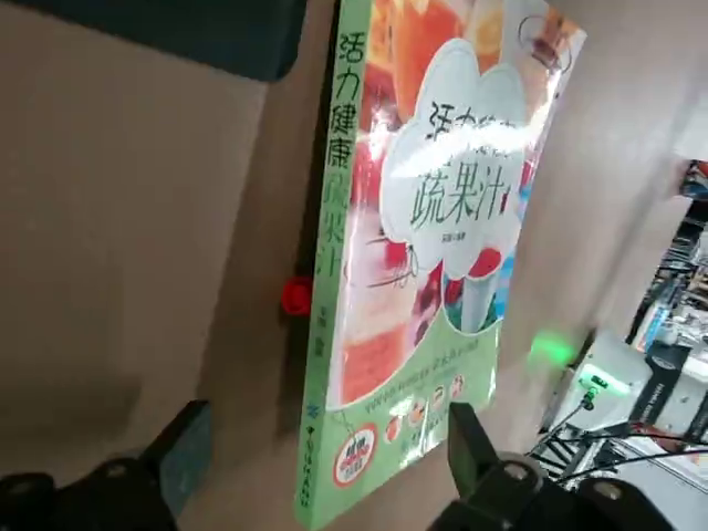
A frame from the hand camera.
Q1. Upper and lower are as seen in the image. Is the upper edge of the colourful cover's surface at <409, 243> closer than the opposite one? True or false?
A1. True.

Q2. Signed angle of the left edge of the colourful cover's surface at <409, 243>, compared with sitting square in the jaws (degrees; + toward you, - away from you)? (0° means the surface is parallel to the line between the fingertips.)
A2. 49

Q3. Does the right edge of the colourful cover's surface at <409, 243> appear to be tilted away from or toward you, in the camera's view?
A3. Away from me.

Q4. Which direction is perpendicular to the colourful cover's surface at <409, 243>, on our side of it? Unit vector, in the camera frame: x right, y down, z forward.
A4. (0.75, 0.25, -0.62)

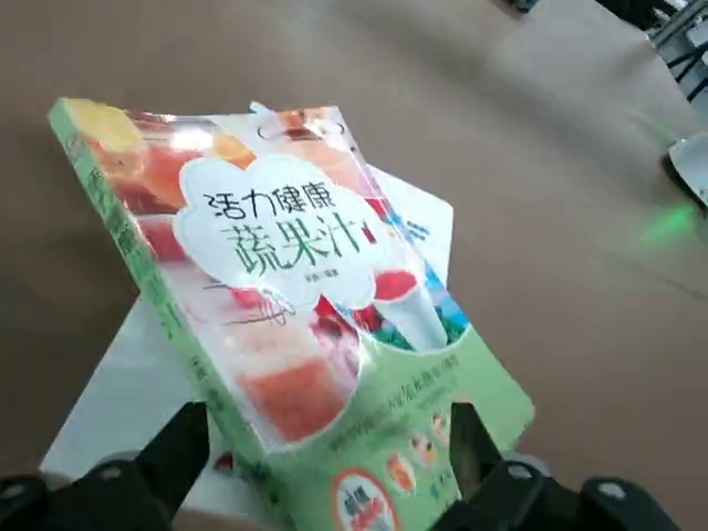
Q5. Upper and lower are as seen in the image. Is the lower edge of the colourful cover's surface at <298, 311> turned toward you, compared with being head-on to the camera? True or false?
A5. True.

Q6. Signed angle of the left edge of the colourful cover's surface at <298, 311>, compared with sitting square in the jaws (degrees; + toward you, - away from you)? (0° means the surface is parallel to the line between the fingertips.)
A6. 33

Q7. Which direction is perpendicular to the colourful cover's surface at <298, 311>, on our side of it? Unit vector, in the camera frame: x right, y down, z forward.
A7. (0.53, -0.45, -0.71)

